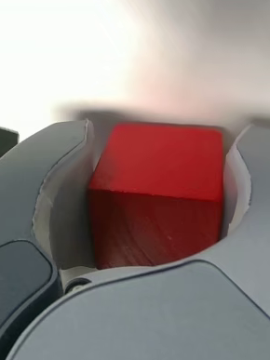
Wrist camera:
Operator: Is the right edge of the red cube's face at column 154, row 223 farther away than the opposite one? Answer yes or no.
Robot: no
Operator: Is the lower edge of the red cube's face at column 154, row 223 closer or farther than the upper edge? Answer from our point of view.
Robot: farther
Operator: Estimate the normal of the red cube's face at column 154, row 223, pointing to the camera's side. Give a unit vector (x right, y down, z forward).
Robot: [-0.16, 0.52, -0.84]
